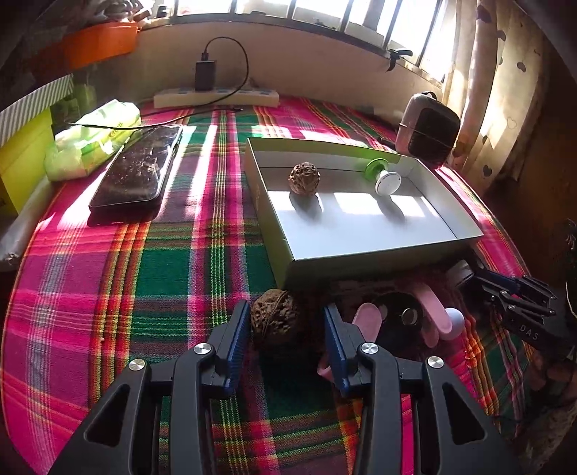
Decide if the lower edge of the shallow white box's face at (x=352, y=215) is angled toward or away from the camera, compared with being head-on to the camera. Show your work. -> Normal (right, down, forward): x=0.20, y=-0.64, z=-0.74
Result: toward
